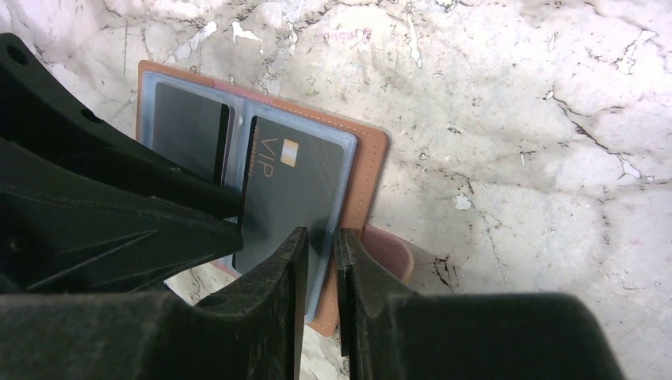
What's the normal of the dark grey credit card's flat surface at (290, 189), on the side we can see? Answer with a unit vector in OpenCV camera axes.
x=-0.50, y=0.18, z=-0.85

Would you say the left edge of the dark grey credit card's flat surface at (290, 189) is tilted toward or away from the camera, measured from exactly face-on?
Away

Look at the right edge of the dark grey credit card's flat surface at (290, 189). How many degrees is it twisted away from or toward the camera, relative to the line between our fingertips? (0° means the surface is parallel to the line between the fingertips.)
Toward by 30 deg

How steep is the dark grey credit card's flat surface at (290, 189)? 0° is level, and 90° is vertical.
1 deg

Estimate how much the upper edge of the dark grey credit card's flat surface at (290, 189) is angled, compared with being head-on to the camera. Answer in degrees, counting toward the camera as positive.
13

